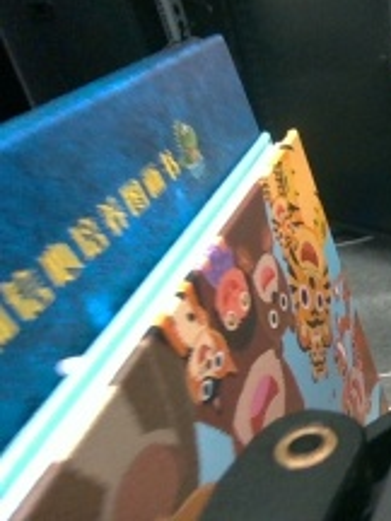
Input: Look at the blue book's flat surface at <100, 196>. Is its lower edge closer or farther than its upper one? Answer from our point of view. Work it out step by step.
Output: Normal (right, down, forward): x=0.84, y=-0.20, z=-0.50
Result: closer
